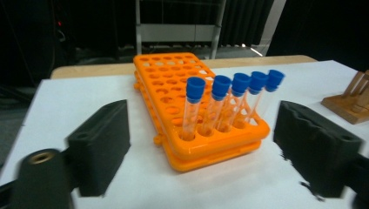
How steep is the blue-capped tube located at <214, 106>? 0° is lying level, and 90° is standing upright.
81°
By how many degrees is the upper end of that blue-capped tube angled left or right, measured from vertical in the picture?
18° right
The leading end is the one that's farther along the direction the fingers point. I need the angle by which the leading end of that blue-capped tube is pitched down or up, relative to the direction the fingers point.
63° down
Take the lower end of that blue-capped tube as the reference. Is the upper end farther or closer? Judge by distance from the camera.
closer
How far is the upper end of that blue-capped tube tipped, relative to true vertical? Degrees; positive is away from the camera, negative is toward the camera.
-8
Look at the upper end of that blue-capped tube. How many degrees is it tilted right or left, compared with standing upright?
3° right
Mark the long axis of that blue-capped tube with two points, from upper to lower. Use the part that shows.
<224, 76> and <204, 136>
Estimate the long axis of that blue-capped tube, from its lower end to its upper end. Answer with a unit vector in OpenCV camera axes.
[0.11, -0.71, -0.70]
